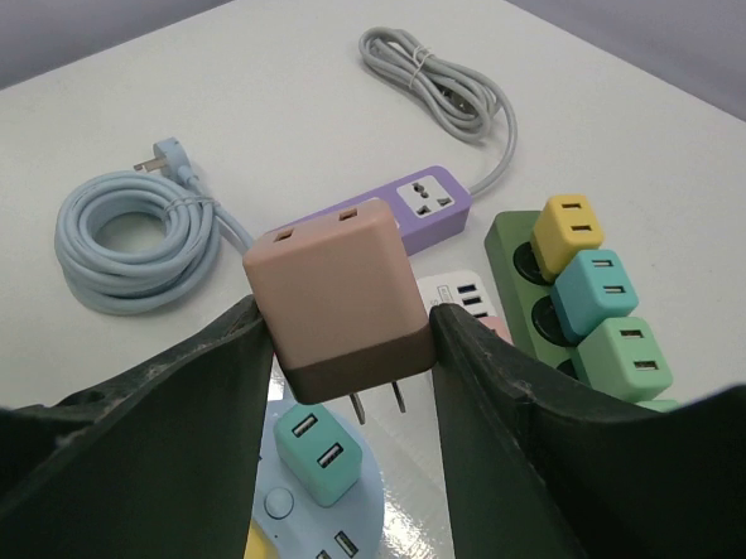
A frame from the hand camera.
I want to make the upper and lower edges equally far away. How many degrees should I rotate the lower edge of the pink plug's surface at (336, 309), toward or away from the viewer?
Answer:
turn it 17° toward the viewer
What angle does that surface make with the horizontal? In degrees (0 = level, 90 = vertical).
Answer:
46°
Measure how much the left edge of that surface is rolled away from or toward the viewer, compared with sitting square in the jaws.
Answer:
1° toward the viewer
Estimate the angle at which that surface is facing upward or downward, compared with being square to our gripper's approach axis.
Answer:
40° upward
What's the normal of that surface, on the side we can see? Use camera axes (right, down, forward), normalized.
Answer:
(0.04, 0.23, -0.97)
